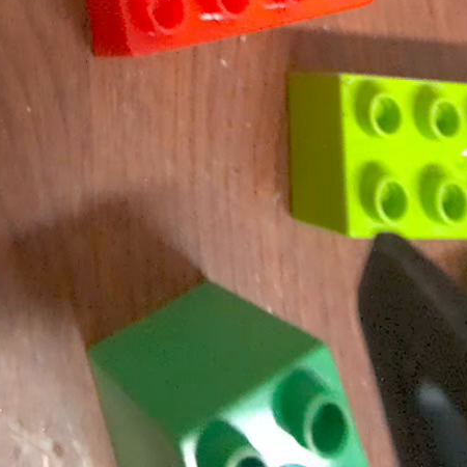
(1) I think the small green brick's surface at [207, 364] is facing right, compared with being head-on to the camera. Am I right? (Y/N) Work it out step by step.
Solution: Normal (right, down, forward): x=-0.28, y=-0.89, z=-0.36
Result: N
